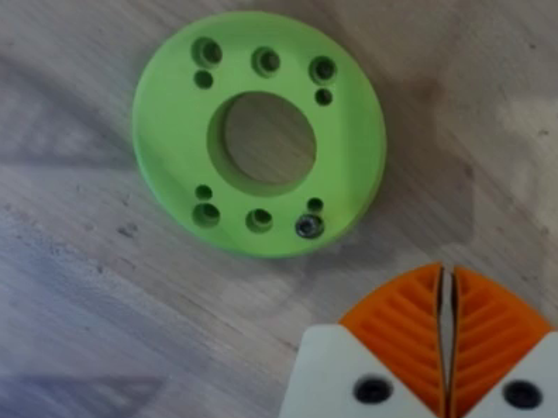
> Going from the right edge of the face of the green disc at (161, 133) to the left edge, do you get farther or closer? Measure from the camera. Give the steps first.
Normal (right, down, forward): x=-0.09, y=0.31, z=-0.95
Result: Farther.
